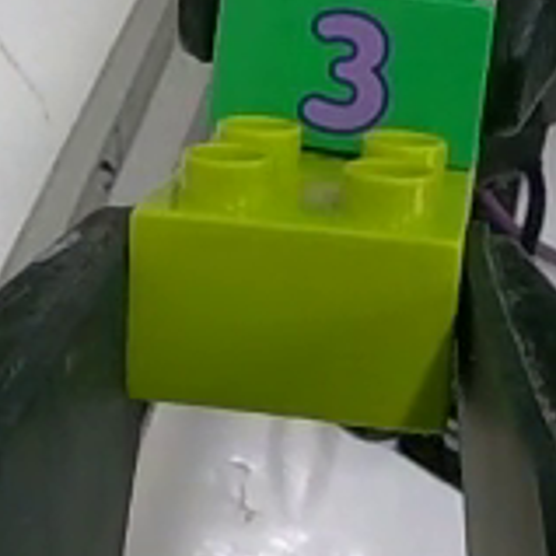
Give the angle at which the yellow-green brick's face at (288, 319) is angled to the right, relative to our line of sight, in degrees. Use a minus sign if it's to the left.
-9

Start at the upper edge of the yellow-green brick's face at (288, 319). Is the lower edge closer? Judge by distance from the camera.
nope

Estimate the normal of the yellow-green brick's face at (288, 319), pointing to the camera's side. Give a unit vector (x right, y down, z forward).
(-0.15, 0.32, -0.93)

